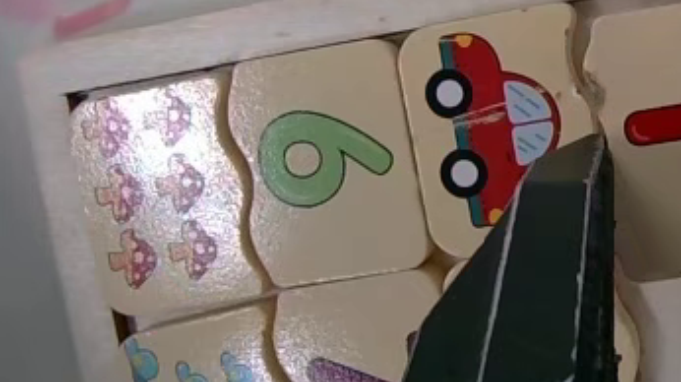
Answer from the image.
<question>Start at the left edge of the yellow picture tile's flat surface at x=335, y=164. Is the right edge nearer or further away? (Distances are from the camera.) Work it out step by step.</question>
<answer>Normal (right, down, forward): [-0.43, 0.17, -0.89]
Result: nearer</answer>
